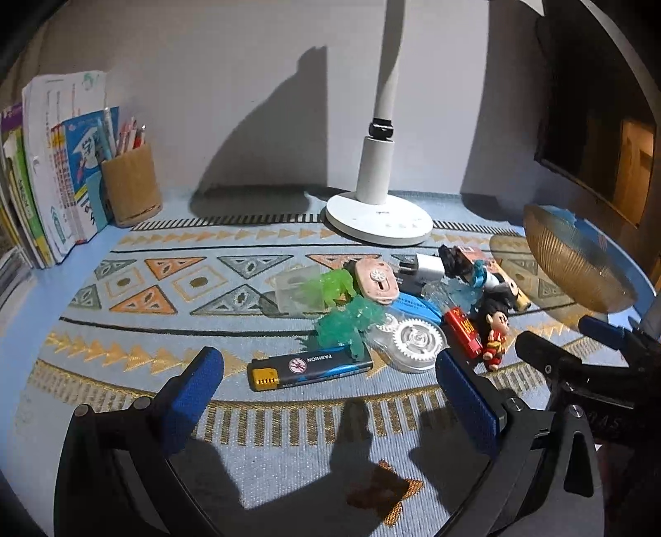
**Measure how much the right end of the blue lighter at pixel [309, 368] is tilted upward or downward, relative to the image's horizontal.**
upward by 9 degrees

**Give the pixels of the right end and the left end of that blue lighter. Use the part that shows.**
[370, 356] and [247, 376]

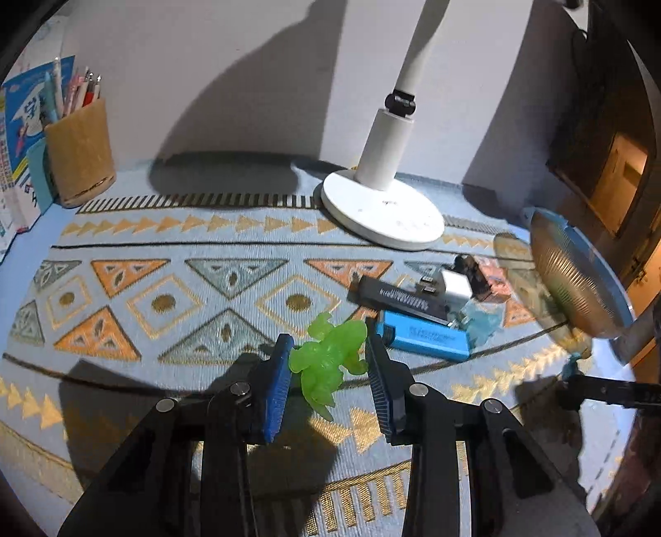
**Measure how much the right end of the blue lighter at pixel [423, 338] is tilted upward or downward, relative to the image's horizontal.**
downward by 15 degrees

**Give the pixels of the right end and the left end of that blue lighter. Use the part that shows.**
[471, 350] and [375, 324]

